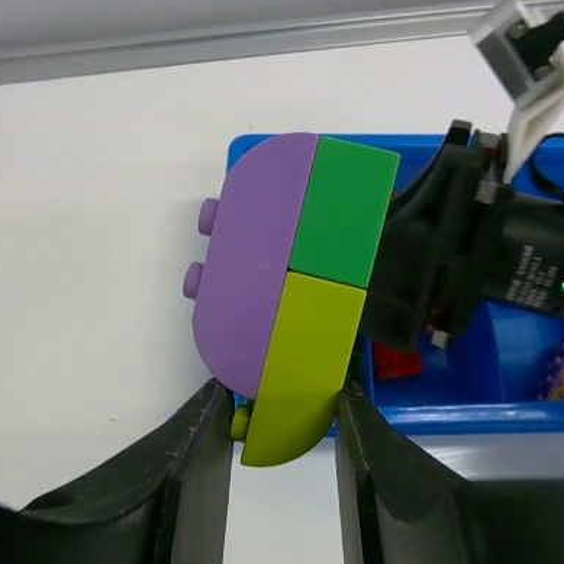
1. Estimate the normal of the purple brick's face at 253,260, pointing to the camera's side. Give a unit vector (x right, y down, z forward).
[-0.12, -0.01, -0.99]
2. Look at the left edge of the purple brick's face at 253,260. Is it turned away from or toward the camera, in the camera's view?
Away from the camera.
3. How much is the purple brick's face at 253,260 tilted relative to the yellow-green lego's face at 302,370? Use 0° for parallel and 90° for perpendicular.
7 degrees.
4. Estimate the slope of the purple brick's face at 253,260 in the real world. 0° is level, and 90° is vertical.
23 degrees.
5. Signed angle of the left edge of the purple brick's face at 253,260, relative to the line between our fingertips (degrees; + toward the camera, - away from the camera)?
-4
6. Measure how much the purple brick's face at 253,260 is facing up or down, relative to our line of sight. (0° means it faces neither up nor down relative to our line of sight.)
Up by 3 degrees.
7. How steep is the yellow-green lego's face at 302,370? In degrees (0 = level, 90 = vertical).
26 degrees.
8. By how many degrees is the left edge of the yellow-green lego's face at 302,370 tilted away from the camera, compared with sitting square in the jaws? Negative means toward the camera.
-2
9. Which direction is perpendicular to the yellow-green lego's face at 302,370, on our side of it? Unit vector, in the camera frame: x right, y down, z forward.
[-0.02, 0.05, -1.00]
